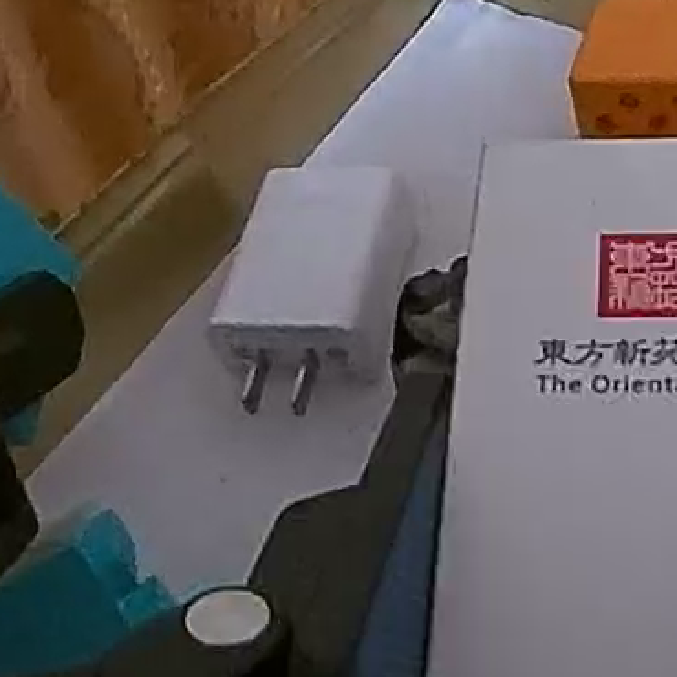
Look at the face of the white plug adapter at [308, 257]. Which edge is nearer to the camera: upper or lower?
lower
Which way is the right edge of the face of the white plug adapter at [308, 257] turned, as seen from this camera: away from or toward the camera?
toward
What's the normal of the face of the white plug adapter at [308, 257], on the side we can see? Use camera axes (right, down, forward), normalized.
x=-0.27, y=-0.62, z=-0.74
